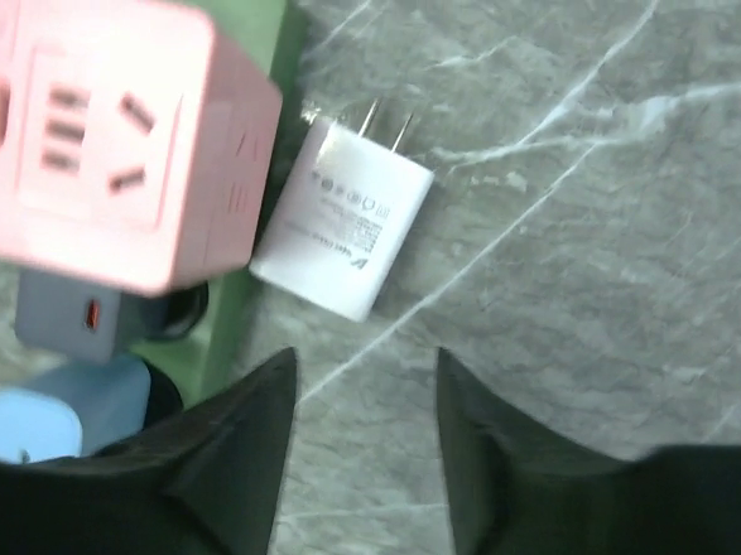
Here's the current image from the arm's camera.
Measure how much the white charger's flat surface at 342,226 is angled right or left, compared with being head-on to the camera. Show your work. Normal (right, down, forward): [-0.03, 0.10, -0.99]
Result: Left by 5°
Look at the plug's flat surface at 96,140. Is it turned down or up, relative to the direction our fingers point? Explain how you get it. Normal (right, down, forward): [-0.03, 0.15, -0.99]
Fingers: [0.02, -0.74, 0.67]
Result: Up
